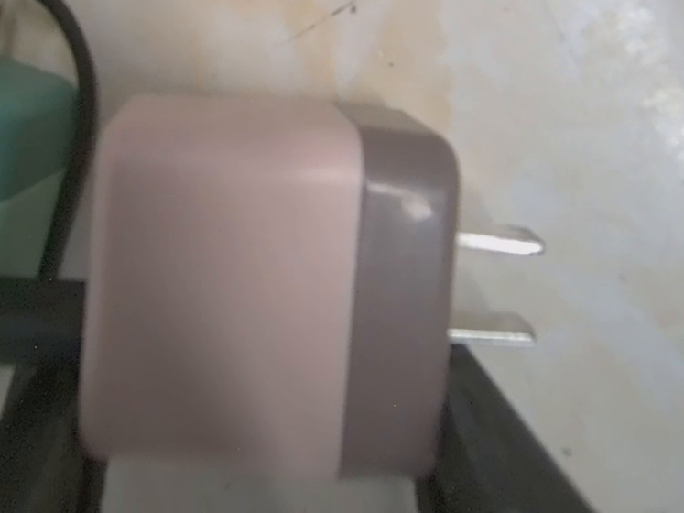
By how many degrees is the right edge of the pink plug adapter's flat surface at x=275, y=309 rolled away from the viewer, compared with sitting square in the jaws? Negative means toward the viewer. -1
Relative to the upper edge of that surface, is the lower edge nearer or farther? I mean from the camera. Farther
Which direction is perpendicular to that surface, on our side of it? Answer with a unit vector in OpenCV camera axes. x=0.14, y=0.36, z=-0.92
